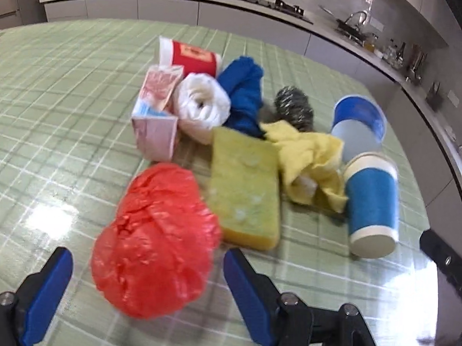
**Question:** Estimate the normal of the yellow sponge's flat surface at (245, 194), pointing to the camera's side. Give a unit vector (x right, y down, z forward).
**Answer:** (0.25, -0.54, -0.80)

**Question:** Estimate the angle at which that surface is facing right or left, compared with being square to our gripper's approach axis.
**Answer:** Left by 6 deg.

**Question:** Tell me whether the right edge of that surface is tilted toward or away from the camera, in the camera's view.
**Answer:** Away.

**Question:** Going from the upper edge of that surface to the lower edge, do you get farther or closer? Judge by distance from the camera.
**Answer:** Closer.

